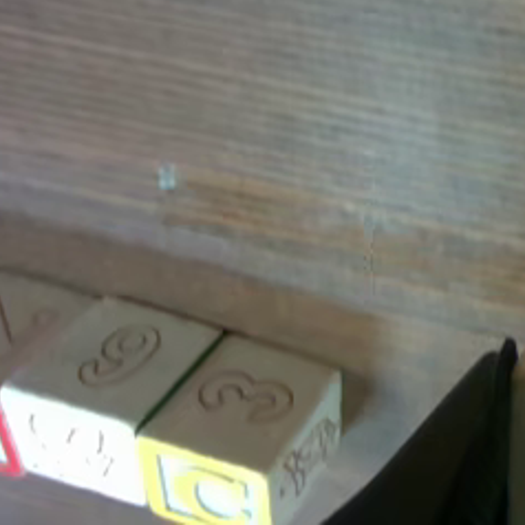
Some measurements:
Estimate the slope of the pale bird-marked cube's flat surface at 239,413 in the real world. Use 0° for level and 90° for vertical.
89 degrees.
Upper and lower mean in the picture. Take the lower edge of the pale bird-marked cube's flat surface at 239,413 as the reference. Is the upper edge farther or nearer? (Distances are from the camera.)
Farther.
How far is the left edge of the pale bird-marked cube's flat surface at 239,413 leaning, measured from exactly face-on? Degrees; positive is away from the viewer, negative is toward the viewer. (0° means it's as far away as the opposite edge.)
7
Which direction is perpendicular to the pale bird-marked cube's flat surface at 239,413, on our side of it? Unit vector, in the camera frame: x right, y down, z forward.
(-0.06, -0.72, -0.69)
